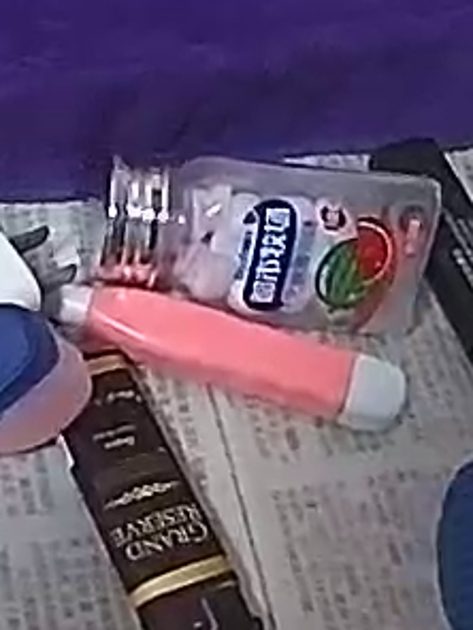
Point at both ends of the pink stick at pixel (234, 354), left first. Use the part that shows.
(63, 300) and (404, 406)
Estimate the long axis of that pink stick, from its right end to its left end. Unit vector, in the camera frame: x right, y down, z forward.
[-0.95, -0.30, -0.05]
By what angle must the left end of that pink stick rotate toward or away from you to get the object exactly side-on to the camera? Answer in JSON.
{"turn": "away", "degrees": 3}
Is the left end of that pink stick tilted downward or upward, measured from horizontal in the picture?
Up
